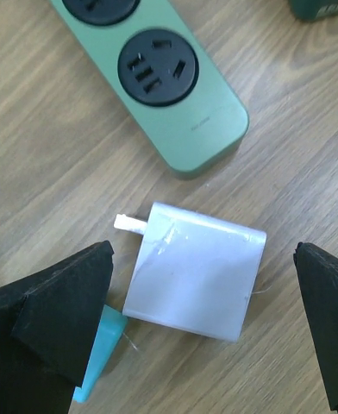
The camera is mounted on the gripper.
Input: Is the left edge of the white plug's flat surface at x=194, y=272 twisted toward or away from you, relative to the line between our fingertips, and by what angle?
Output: toward me by 3°
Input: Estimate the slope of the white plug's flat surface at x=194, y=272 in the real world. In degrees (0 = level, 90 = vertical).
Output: 2°
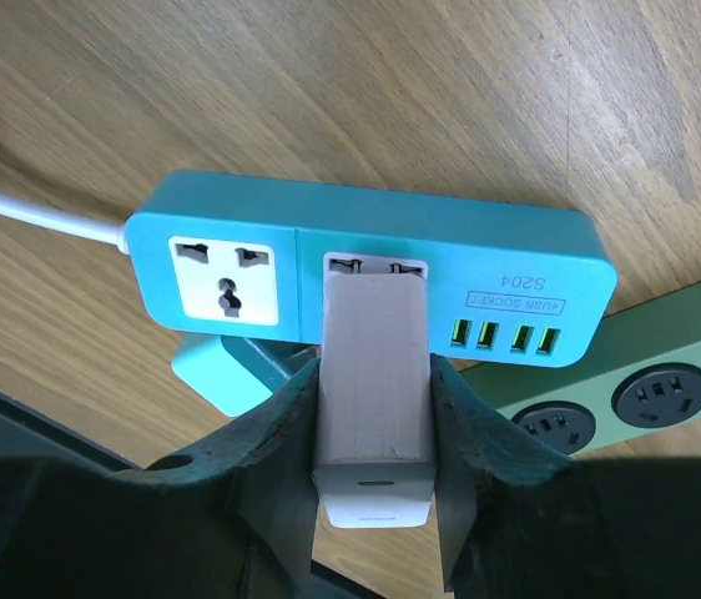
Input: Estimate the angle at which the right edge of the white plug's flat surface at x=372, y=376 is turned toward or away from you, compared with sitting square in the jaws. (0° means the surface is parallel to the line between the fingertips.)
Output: away from me by 1°
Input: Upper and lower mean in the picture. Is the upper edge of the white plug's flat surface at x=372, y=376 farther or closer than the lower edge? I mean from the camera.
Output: farther
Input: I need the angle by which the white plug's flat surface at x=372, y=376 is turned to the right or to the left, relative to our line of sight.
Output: to the left by 2°
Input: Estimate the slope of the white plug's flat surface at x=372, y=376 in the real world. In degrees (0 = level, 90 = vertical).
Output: 77°
